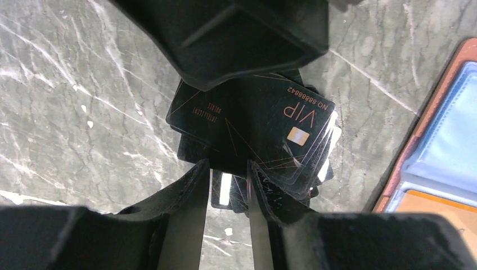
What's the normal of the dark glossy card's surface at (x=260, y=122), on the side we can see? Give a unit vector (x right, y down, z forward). [-0.04, 0.26, -0.96]
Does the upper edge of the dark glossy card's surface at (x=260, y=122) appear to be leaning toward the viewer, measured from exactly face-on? yep
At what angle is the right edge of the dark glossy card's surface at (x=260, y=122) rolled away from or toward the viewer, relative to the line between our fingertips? toward the viewer by 2°
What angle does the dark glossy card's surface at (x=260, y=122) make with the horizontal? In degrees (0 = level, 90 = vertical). 3°
